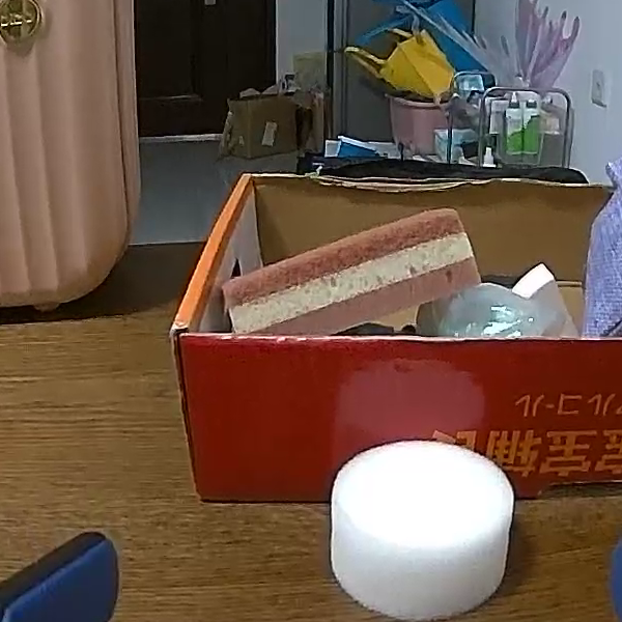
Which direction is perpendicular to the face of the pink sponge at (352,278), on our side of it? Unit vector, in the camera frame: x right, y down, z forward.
[0.04, -0.01, -1.00]

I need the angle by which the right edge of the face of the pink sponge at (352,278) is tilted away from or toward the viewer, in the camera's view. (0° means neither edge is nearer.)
5° away

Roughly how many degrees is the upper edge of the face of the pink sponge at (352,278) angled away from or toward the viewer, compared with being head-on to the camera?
3° away

